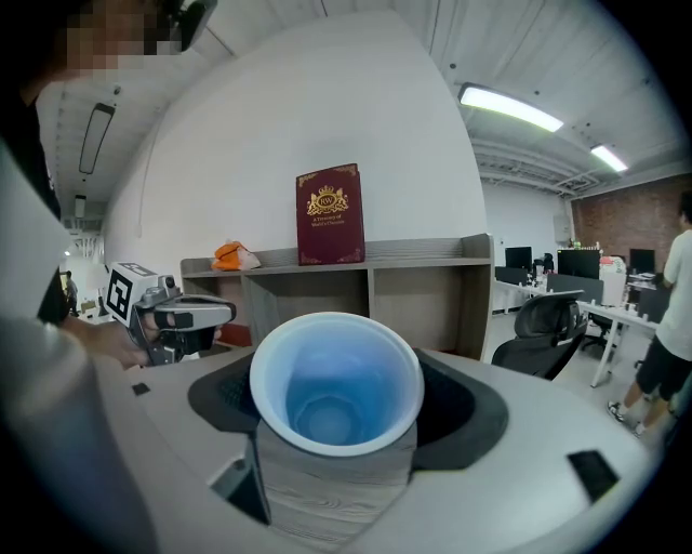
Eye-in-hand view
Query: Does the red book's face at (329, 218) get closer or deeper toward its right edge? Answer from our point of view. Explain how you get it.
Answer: Normal (right, down, forward): [-0.28, 0.11, -0.95]
Result: Closer.
